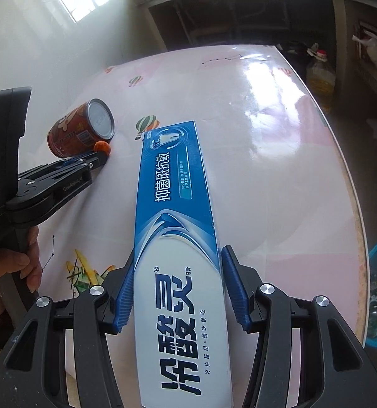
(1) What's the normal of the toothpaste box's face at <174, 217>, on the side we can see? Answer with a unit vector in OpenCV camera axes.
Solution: (-0.18, -0.52, -0.84)
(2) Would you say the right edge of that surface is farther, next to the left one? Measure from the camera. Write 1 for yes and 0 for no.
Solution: 0
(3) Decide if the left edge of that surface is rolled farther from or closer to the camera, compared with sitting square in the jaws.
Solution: farther from the camera
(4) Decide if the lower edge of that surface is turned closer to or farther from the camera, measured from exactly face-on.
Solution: closer to the camera
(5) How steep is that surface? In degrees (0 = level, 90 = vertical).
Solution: 7 degrees
